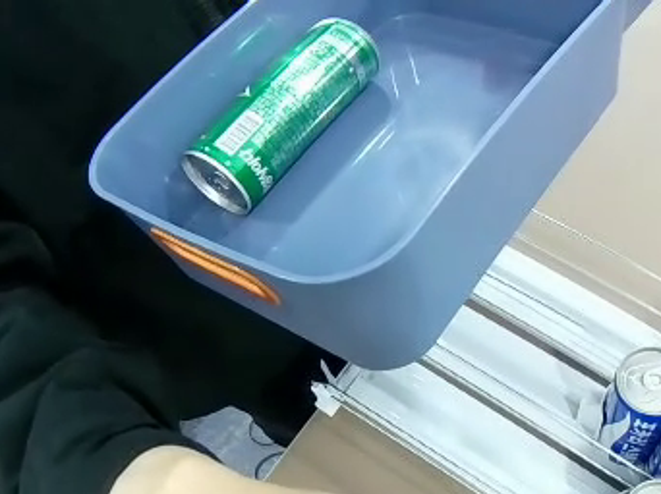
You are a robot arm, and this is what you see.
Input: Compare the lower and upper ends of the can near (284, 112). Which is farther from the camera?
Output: upper
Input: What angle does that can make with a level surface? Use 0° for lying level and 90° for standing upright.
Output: 2°
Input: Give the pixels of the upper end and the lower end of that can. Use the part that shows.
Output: (367, 32) and (205, 195)
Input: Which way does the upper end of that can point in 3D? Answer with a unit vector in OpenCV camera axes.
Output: (0.59, -0.73, 0.35)
